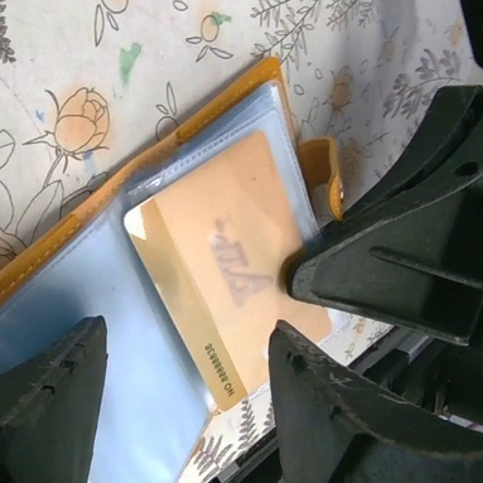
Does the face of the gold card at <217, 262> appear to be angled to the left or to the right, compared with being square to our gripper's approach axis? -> right
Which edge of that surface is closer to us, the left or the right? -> left
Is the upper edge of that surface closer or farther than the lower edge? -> closer
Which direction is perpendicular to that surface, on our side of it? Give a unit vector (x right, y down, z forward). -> (0.62, 0.21, -0.75)
